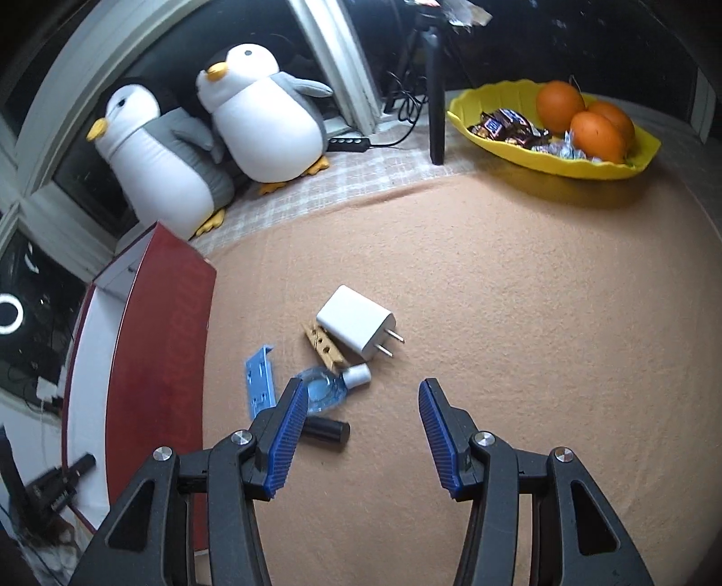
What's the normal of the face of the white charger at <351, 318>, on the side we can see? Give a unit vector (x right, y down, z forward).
(-0.31, -0.49, -0.82)
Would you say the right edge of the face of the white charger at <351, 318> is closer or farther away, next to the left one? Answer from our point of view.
Closer.
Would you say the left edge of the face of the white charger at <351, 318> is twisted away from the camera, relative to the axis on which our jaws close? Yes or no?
Yes.
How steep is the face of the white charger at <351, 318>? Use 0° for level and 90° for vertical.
1°.
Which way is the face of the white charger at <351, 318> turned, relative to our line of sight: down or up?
Up.
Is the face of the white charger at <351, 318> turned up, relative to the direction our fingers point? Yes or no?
Yes.
